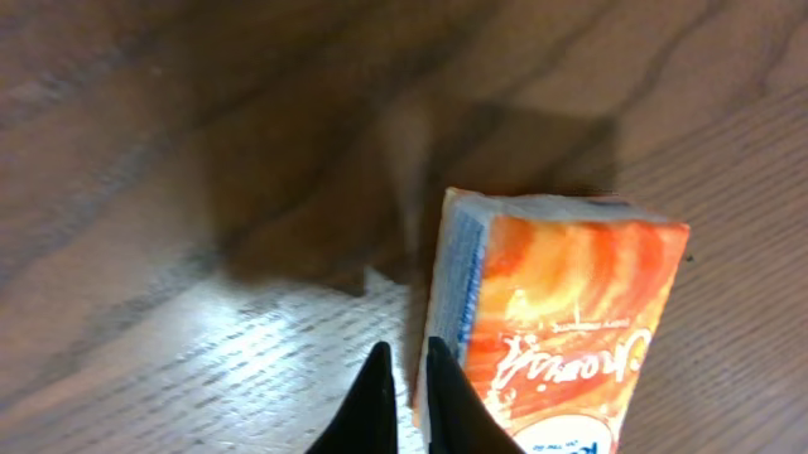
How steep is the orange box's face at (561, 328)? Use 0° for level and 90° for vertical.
1°.
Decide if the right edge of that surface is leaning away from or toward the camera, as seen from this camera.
Away from the camera.
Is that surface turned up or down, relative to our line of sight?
Down.
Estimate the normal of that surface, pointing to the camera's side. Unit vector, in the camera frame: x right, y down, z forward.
[0.23, 0.31, -0.92]
